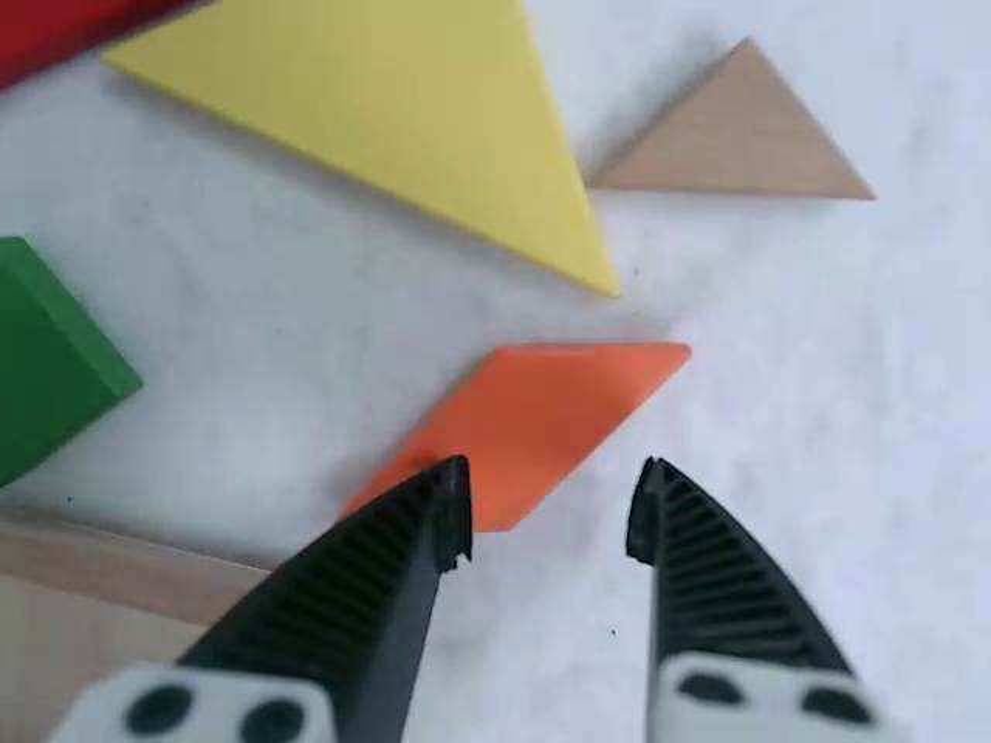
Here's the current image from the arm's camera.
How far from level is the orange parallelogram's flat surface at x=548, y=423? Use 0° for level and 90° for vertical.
2 degrees.

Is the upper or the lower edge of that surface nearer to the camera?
Upper.

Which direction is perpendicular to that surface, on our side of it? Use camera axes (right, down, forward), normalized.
x=-0.06, y=0.31, z=-0.95

